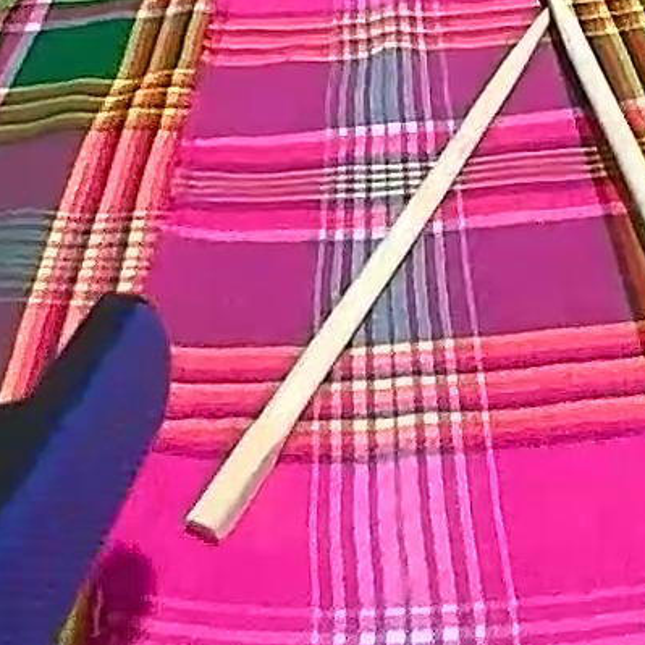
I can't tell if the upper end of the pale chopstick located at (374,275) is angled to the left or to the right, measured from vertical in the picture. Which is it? Right.
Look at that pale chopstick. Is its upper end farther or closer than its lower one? Farther.
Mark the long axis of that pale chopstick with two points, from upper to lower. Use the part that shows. (550,12) and (198,534)
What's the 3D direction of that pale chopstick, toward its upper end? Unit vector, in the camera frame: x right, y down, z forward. [0.47, -0.68, 0.55]
